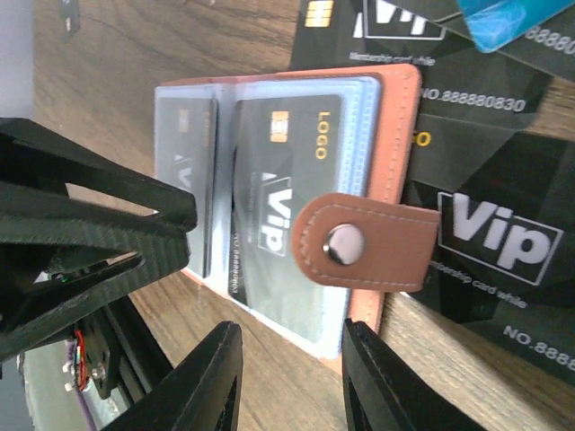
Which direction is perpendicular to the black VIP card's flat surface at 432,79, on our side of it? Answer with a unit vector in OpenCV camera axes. x=-0.71, y=0.11, z=-0.69
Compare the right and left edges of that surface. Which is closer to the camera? the right edge
